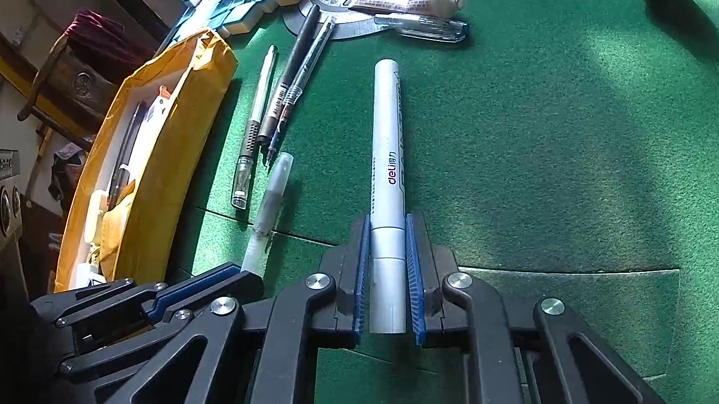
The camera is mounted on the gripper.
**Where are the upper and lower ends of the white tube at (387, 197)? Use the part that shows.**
(385, 59) and (389, 333)

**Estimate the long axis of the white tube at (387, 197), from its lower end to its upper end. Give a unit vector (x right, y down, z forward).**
x=0.04, y=-0.90, z=0.43

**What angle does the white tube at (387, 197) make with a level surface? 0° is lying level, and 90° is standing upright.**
6°

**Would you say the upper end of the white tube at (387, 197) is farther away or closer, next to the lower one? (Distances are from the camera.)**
farther away

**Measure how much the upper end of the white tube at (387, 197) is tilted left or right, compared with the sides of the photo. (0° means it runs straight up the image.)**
1° left

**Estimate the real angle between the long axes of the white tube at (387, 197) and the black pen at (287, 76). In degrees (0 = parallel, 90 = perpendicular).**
11°

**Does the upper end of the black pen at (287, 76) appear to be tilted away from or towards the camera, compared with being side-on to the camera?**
away

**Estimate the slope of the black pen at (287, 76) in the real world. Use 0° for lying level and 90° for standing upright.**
2°

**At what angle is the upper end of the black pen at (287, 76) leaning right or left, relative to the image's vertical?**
23° right

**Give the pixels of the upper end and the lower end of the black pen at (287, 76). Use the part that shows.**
(319, 6) and (259, 149)

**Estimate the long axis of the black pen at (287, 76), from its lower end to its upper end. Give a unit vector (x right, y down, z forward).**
x=0.17, y=-0.94, z=0.30

